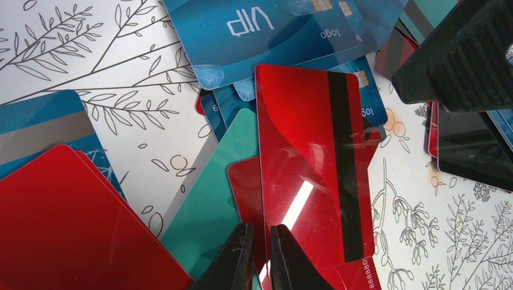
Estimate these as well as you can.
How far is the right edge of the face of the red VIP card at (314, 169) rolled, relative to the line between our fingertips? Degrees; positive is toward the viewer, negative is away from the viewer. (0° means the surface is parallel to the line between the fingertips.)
-23
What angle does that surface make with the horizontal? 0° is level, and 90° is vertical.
1°.
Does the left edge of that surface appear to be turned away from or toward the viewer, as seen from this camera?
Toward.
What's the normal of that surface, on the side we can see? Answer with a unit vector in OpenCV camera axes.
(0.37, -0.11, -0.92)
